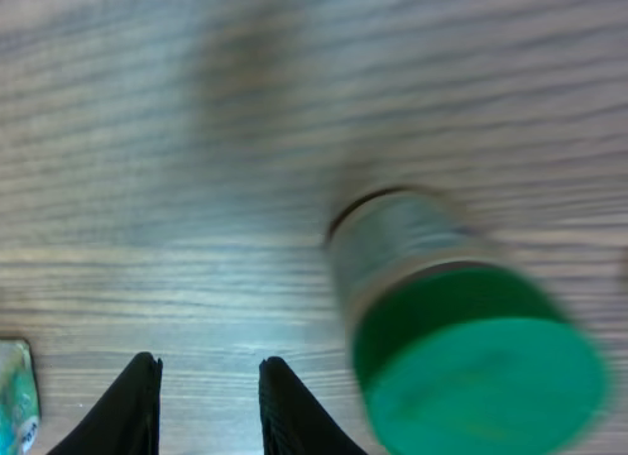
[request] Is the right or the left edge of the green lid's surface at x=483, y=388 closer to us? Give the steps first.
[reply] Normal (right, down, forward): x=0.10, y=0.29, z=-0.95
Result: The left edge
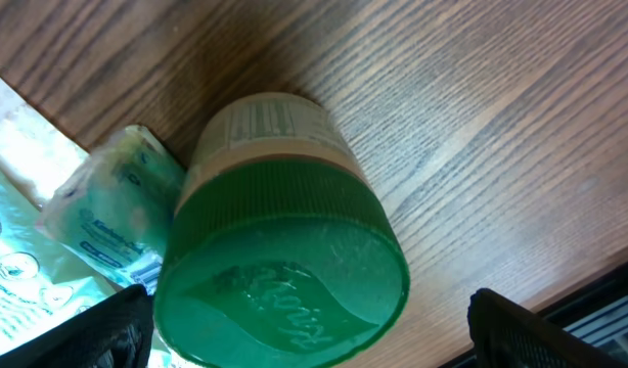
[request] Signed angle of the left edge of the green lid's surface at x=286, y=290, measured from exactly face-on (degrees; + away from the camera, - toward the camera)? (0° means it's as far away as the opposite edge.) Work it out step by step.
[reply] Normal (right, down, forward): x=0.15, y=0.51, z=-0.85
Result: -8
